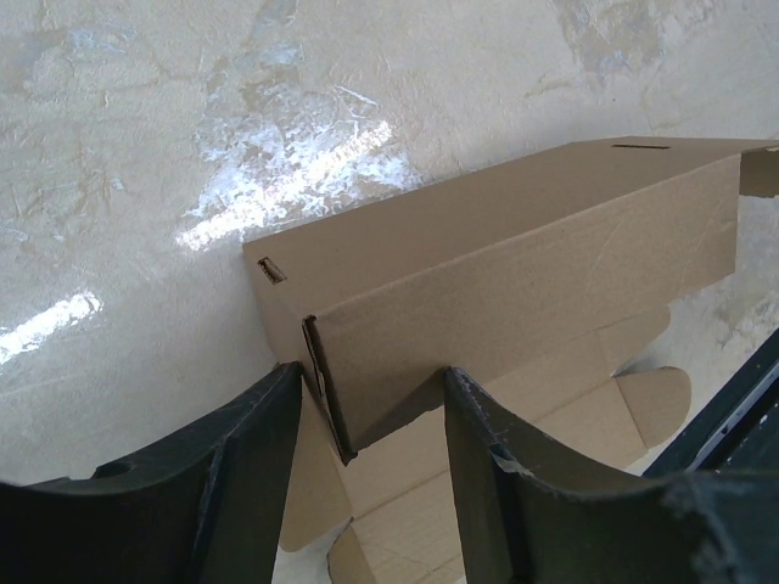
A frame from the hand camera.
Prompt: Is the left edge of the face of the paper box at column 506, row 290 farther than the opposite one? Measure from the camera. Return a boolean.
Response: false

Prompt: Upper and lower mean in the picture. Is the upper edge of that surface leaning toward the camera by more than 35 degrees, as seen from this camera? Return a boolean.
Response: false

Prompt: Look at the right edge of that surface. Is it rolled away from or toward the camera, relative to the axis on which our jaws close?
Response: away

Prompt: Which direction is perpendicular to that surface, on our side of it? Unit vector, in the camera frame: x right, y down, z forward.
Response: [0.38, 0.22, -0.90]

